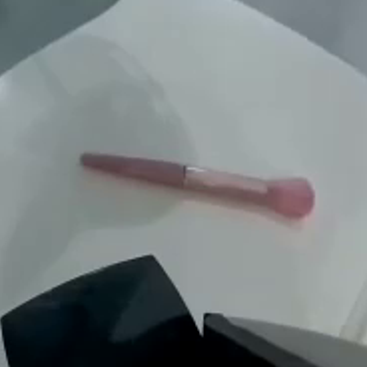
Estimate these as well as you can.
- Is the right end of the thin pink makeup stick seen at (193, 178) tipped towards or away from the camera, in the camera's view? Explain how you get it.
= Ends: right (314, 202); left (80, 157)
Axis, left to right (right, down, forward): x=0.97, y=0.19, z=0.12
Result: Away.
